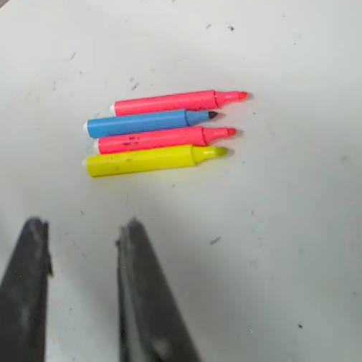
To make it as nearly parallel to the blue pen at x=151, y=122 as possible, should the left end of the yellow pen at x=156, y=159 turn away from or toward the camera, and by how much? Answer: Turn it away from the camera by 1 degree
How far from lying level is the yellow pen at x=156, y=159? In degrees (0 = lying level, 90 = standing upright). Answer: 1 degree
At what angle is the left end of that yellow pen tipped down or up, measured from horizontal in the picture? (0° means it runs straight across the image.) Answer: Down by 7 degrees
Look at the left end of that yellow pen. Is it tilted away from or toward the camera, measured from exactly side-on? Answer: Away
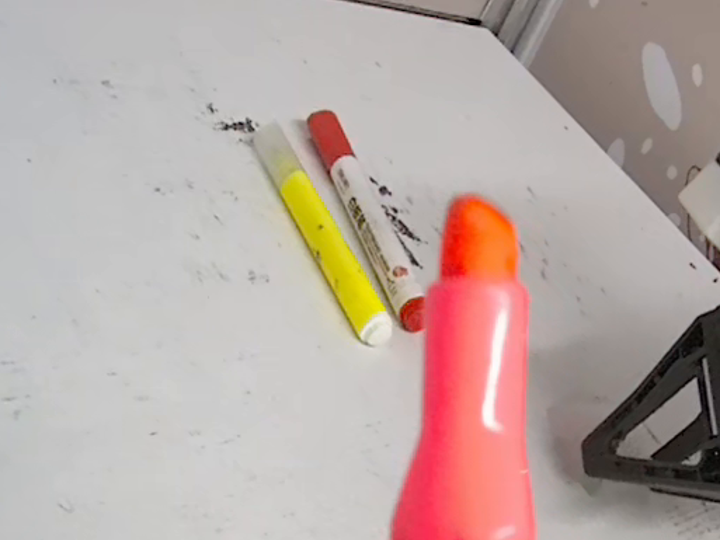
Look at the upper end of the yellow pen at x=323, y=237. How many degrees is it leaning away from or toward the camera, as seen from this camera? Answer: Away by 45 degrees
